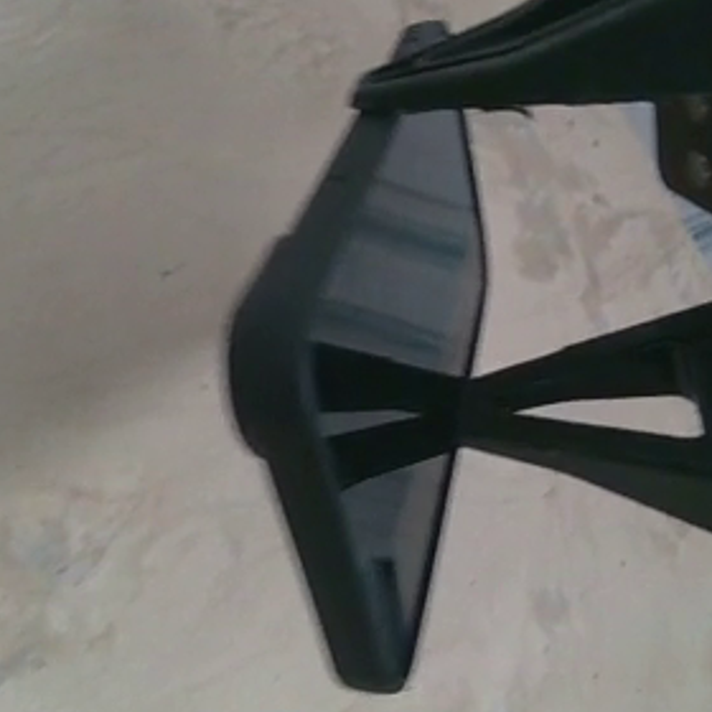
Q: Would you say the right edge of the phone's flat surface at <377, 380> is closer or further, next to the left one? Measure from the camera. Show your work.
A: Normal (right, down, forward): (0.95, -0.06, -0.30)
Result: further
